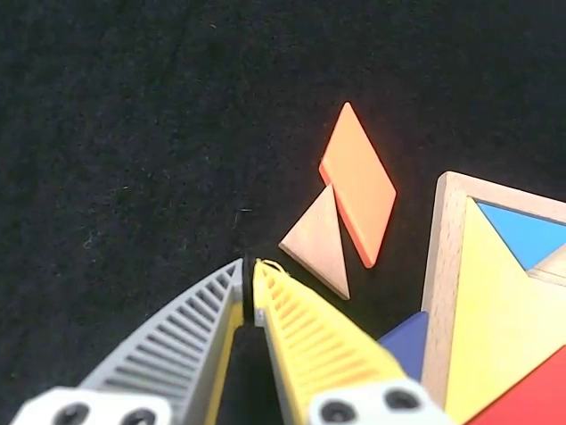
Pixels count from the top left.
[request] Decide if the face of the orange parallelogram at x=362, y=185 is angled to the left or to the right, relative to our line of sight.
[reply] To the right.
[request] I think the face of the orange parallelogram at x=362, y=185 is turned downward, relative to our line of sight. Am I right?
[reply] No.
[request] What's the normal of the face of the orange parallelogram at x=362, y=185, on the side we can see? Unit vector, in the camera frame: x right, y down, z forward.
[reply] (0.20, -0.30, -0.93)
